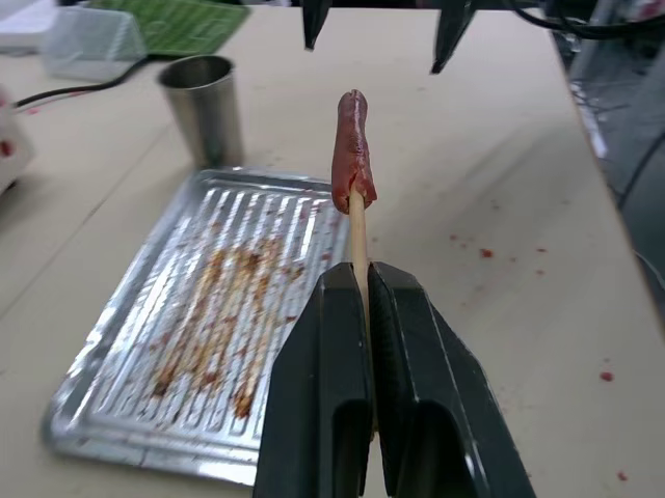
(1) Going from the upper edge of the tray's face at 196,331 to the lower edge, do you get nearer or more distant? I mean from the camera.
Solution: nearer
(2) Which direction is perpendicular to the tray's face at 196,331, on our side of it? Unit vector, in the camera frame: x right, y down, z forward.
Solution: (-0.06, -0.70, -0.71)
